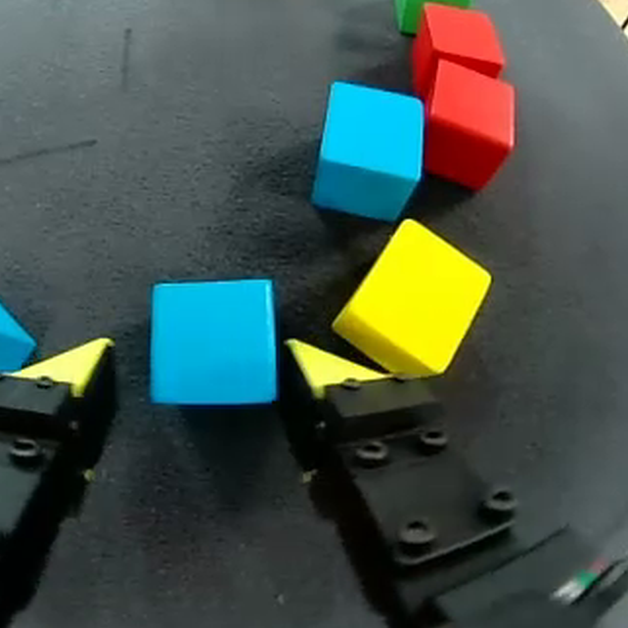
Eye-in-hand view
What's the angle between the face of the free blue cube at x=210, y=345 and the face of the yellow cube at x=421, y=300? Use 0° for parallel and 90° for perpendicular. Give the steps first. Normal (right, down, forward): (0.12, -0.16, -0.98)
Other normal: (0.08, -0.17, -0.98)
Result: 2 degrees
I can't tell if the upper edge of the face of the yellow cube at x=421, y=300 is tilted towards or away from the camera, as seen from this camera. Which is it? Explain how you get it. Normal (right, down, forward): (0.08, -0.17, -0.98)
Result: away
